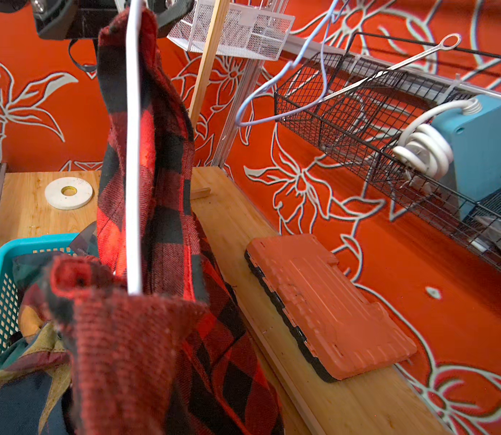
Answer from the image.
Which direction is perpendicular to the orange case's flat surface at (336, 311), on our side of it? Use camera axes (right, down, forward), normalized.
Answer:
[0.39, -0.74, -0.55]
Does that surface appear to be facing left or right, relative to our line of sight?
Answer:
Right.
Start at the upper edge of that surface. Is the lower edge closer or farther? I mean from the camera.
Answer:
Closer.
